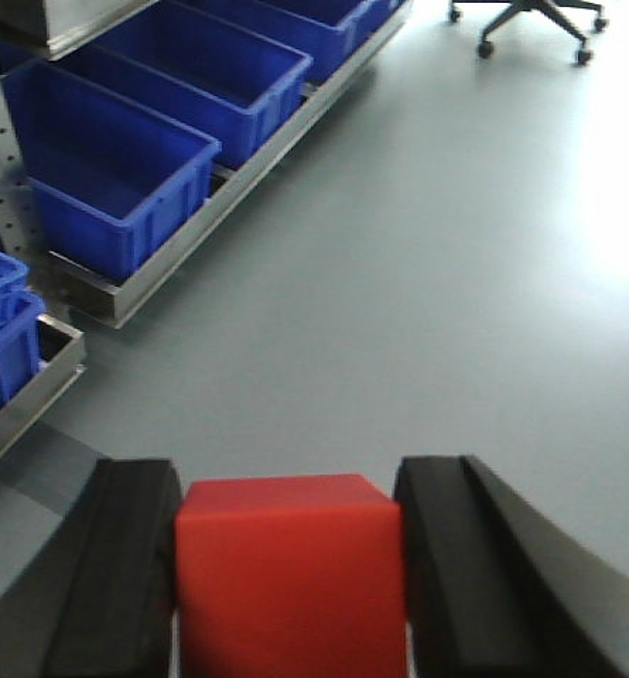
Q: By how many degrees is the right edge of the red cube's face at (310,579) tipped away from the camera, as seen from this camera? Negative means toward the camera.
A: 7
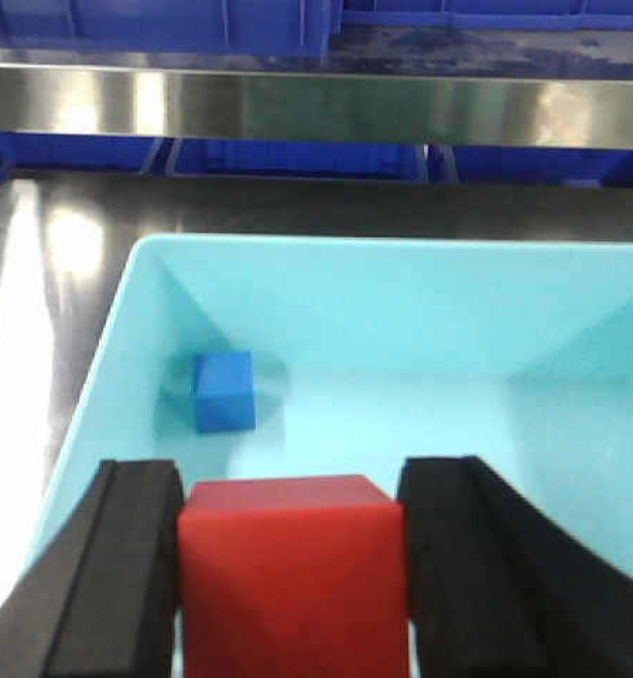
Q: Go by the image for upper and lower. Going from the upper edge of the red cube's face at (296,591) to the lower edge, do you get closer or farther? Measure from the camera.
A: Farther
